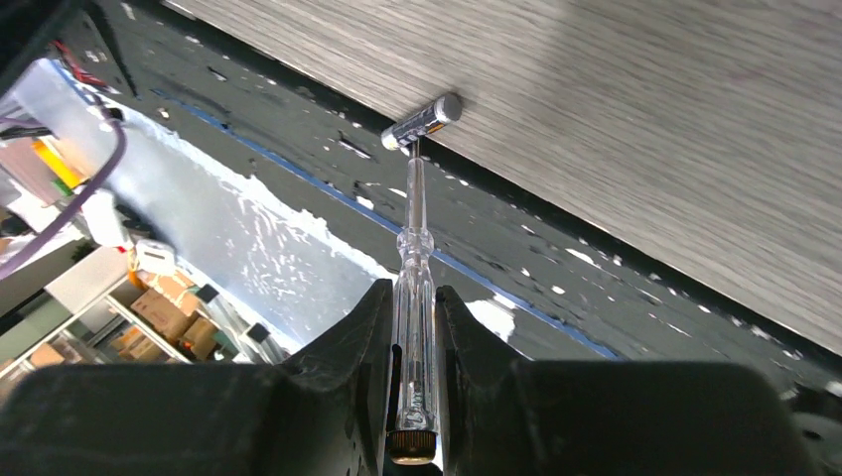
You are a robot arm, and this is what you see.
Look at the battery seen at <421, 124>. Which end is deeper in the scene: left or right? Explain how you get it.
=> Ends: right <460, 102>; left <383, 145>
Axis, left to right (right, down, forward): [0.57, -0.10, -0.82]
Result: left
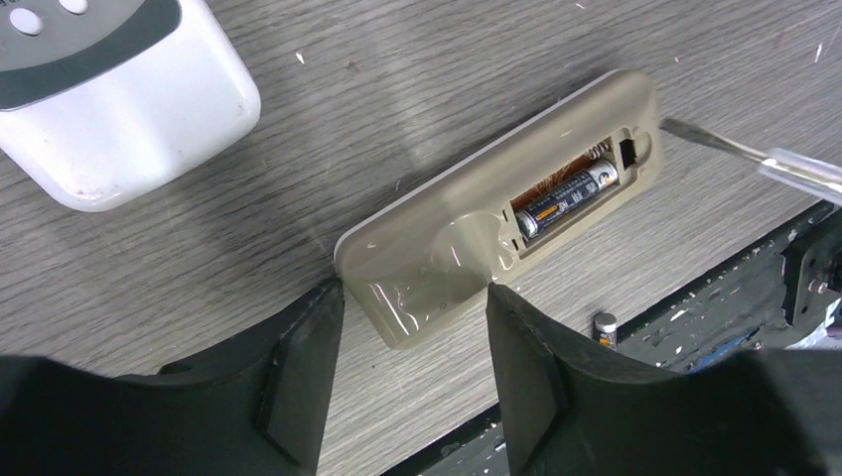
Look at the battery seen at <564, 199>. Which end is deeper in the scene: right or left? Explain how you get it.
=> Ends: right <614, 166>; left <518, 229>
Axis, left to right (right, down, forward): [0.83, -0.52, 0.19]
Result: right
